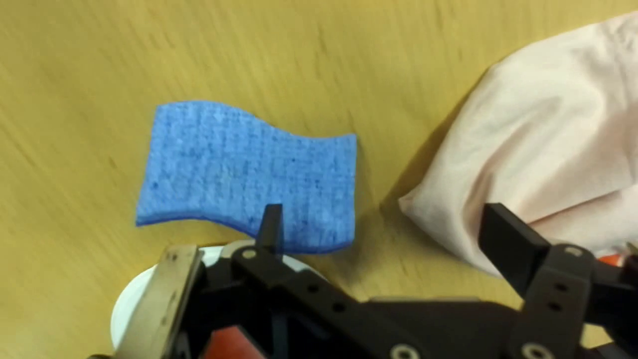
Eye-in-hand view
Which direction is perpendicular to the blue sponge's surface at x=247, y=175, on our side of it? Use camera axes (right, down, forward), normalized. x=0.24, y=-0.25, z=-0.94
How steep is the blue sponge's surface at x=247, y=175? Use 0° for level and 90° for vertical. 43°.
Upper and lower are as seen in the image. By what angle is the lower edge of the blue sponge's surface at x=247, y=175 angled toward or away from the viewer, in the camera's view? Toward the viewer by 15°.
